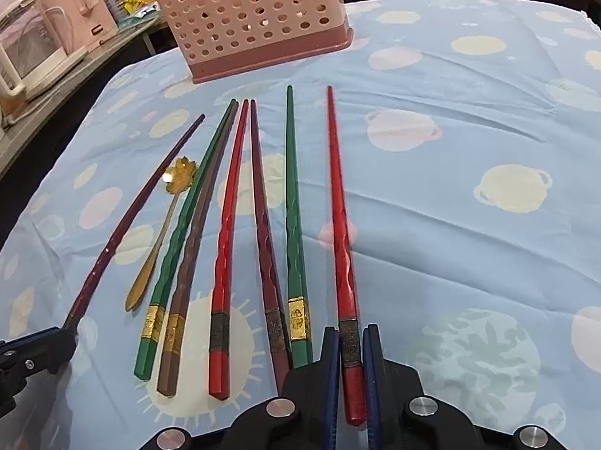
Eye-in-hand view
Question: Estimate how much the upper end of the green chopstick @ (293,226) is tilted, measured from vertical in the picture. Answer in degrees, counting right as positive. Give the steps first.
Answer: Ends: upper (289,86); lower (304,367)
Result: -3

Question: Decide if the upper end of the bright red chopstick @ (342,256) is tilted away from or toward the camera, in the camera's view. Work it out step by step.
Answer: Ends: upper (328,86); lower (359,426)
Axis, lower to upper (right, down, forward): (0.01, -0.73, 0.68)
Result: Away

